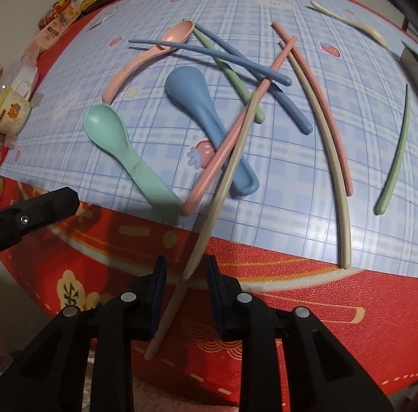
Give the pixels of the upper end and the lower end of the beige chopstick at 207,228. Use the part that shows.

258,93 and 146,359

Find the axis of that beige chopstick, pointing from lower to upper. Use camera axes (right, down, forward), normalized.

(0.38, -0.93, 0.02)

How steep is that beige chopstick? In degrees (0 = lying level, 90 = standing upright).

3°.

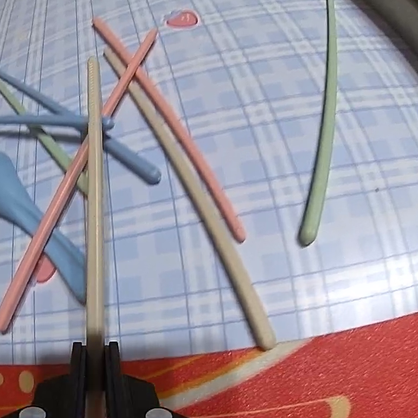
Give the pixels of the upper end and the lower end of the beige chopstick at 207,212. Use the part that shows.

130,83 and 269,349

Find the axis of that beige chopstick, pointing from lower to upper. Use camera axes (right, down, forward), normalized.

(-0.43, -0.81, 0.40)

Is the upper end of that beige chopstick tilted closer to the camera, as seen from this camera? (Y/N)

N

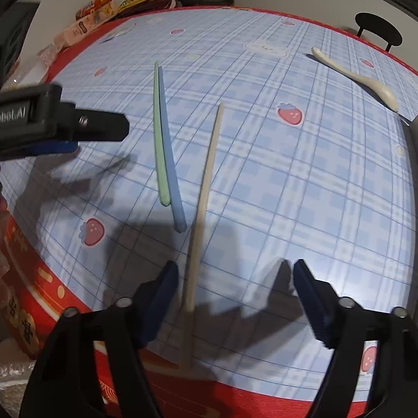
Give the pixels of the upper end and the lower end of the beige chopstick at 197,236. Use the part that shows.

221,102 and 184,370

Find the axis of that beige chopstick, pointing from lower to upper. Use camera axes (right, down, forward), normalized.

(0.14, -0.94, 0.30)

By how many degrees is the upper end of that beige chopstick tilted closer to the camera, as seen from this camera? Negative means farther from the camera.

-16

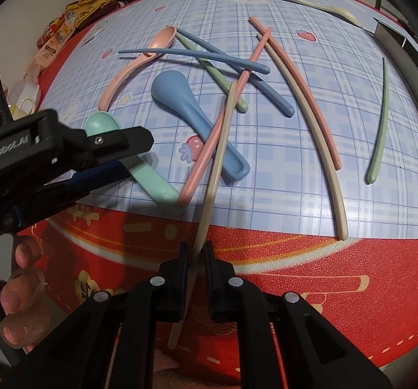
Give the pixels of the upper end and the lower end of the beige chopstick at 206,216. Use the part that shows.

234,81 and 173,349

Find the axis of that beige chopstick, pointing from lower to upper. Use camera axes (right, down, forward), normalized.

(0.22, -0.98, 0.04)

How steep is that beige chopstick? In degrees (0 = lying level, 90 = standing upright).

4°.

